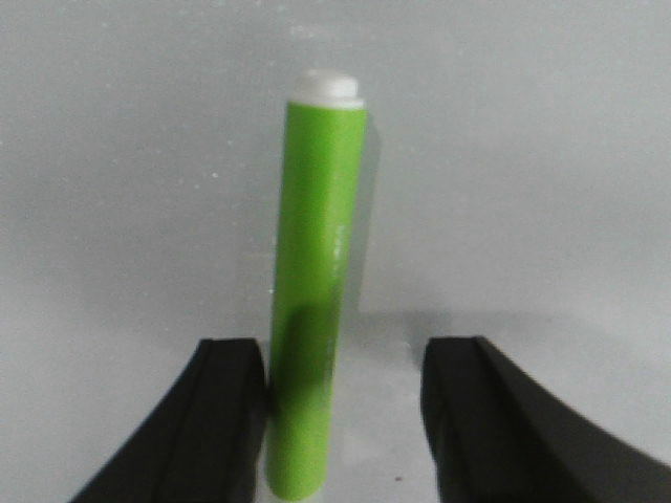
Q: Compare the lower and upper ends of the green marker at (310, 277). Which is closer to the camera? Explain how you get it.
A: Ends: upper (329, 70); lower (289, 500)
Axis, lower to upper (right, down, forward): (0.10, -0.92, -0.37)
Result: The upper end
